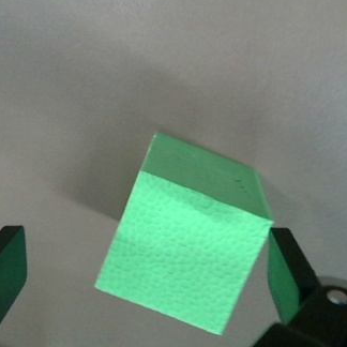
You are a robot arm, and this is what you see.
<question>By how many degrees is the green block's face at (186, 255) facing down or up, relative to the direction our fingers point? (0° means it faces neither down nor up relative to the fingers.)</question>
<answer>5 degrees down</answer>
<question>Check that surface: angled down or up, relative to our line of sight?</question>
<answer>Down</answer>
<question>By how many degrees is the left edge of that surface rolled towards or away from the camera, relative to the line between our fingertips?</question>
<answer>3 degrees away</answer>
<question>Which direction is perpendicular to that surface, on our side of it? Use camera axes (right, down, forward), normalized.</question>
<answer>[-0.05, 0.35, -0.94]</answer>
